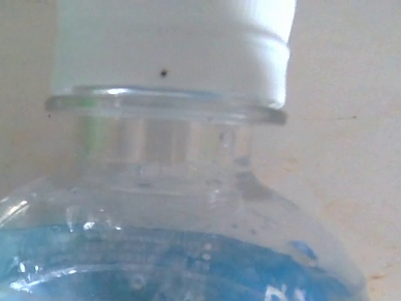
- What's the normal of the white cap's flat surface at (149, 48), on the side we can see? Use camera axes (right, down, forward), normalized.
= [0.08, 0.03, -1.00]
